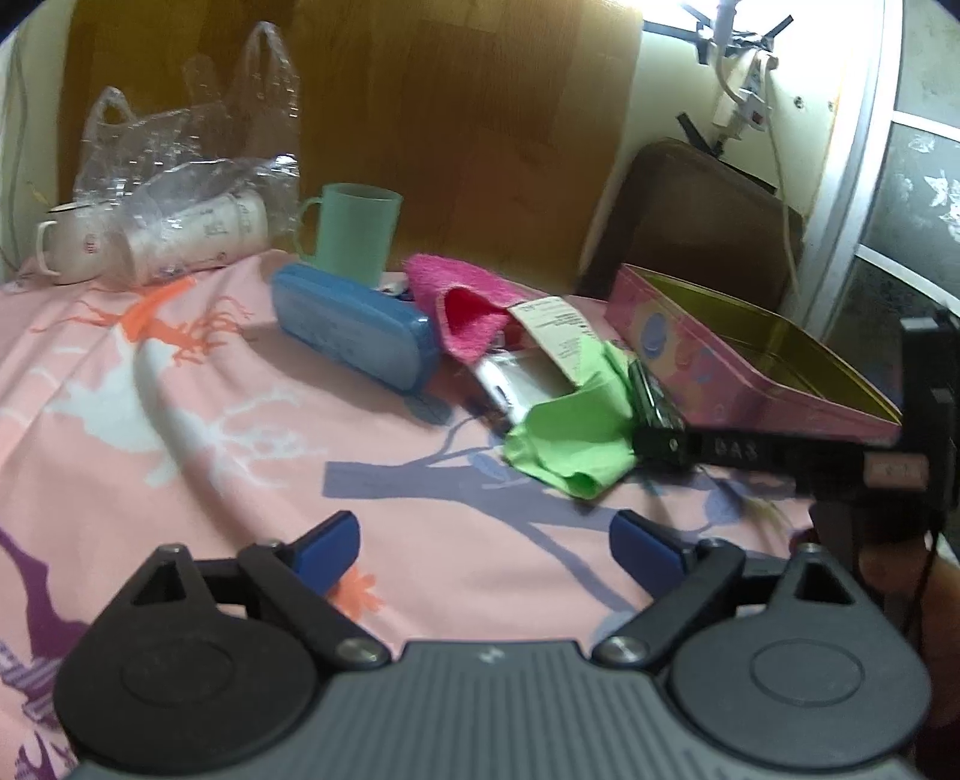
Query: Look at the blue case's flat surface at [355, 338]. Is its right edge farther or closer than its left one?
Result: closer
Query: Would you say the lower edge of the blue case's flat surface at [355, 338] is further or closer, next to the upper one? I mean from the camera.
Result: further
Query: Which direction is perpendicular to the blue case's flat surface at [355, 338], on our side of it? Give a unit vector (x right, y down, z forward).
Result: x=-0.48, y=0.59, z=-0.65
